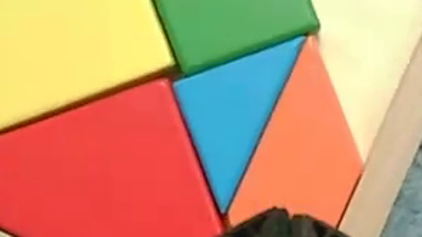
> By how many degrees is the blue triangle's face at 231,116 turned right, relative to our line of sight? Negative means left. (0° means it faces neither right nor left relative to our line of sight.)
-8
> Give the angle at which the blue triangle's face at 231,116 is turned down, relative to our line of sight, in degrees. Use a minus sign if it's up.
-2
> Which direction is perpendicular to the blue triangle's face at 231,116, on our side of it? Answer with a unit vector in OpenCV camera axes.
x=-0.16, y=-0.03, z=-0.99
